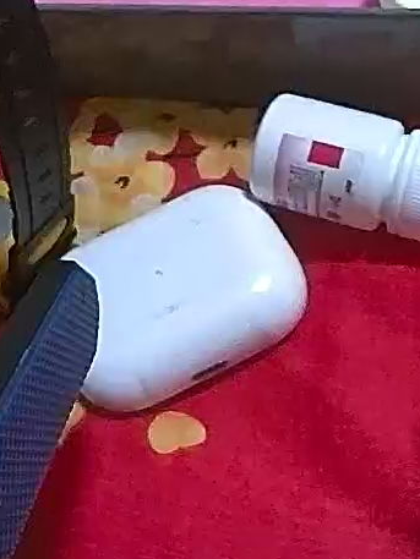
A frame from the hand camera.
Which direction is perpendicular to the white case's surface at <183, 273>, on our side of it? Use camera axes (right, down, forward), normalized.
x=-0.15, y=-0.40, z=-0.90
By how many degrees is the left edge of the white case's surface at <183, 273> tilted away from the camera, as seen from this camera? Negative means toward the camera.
11
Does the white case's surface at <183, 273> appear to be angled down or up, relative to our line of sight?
up
